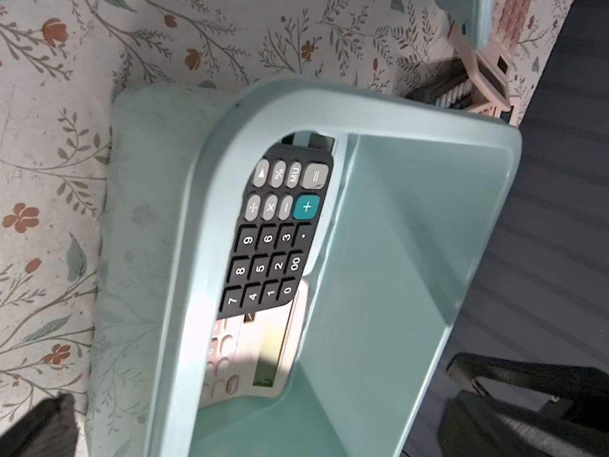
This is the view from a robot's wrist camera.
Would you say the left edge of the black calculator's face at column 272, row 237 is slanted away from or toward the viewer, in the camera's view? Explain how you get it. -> Normal (right, down, forward): x=0.67, y=0.44, z=-0.60
Result: Toward.
